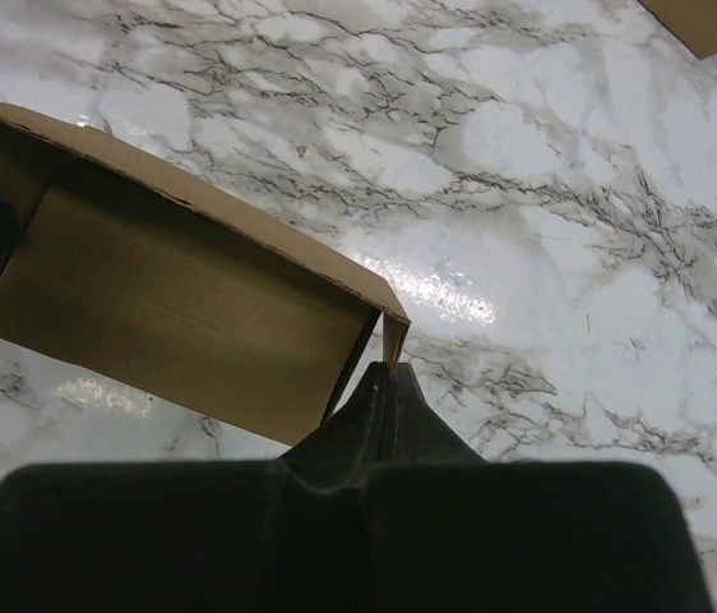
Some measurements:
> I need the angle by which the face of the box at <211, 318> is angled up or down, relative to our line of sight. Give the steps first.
Normal (right, down, forward): (0.12, 0.14, -0.98)
Result: 9 degrees down
